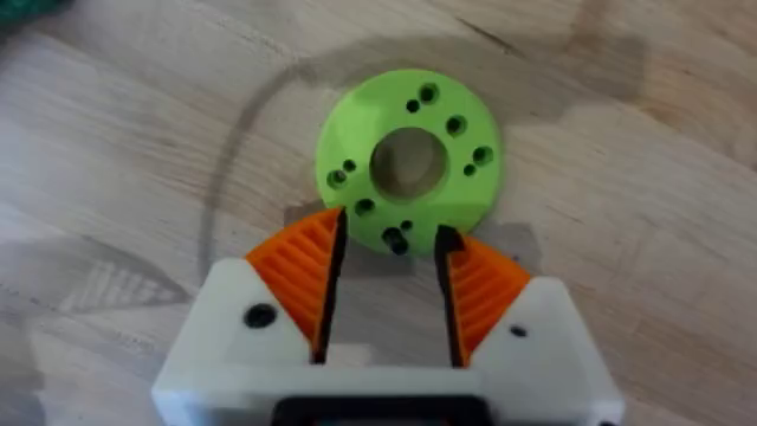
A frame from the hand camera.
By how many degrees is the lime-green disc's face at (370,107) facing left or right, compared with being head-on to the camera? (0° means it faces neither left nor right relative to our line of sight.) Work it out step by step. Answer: Normal (right, down, forward): (0.02, 0.25, -0.97)
Result: 0°.
